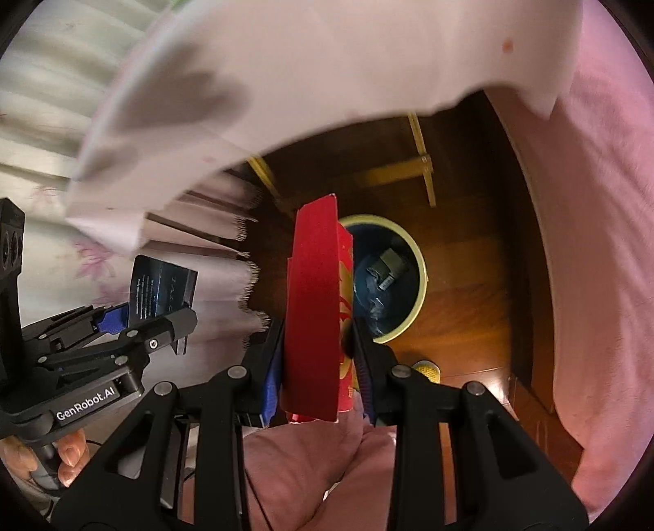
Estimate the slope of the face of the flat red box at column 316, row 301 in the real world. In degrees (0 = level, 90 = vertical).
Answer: 19°
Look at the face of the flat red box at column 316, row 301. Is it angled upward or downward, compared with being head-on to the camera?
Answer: upward
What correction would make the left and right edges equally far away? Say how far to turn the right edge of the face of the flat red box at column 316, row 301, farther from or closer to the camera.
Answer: turn it farther from the camera by 26°
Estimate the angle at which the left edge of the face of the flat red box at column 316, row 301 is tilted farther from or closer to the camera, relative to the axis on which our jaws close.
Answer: farther from the camera by 24°
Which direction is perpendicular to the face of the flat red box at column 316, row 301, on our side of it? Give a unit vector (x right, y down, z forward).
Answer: x=-0.38, y=-0.37, z=-0.85
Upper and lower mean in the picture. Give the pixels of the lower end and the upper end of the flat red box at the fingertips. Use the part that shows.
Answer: column 310, row 423 and column 322, row 193
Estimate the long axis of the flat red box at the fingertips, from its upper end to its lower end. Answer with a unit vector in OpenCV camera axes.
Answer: x=-0.04, y=0.92, z=-0.39
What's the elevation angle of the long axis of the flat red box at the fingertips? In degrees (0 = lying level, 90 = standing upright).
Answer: 18°
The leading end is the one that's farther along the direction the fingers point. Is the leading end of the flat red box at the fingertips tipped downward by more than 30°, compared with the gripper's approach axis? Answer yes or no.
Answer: no
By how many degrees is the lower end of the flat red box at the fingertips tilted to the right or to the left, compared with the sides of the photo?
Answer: to the left by 3°
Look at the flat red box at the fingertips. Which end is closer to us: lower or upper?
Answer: the lower end
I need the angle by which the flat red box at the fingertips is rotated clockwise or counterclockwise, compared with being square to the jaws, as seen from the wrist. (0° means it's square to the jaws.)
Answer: clockwise by 3°
